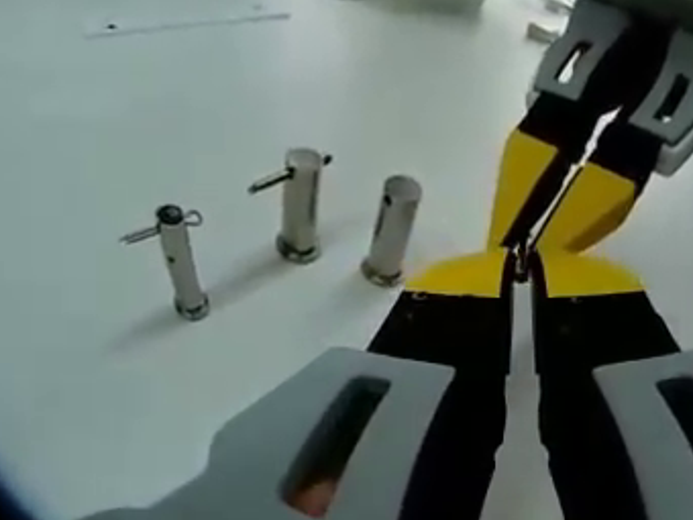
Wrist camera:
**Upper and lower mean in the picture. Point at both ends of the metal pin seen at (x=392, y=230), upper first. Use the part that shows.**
(x=407, y=176) and (x=377, y=284)

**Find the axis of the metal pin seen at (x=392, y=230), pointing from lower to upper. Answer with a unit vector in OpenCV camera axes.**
[0.15, -0.67, -0.73]

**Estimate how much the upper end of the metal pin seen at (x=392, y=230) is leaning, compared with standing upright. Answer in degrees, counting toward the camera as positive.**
-1

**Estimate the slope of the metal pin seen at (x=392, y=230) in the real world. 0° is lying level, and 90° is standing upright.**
89 degrees

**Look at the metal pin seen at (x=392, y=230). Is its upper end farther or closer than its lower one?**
Closer

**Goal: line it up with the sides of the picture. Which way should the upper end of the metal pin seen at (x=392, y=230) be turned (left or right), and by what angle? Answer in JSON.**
{"turn": "left", "degrees": 16}

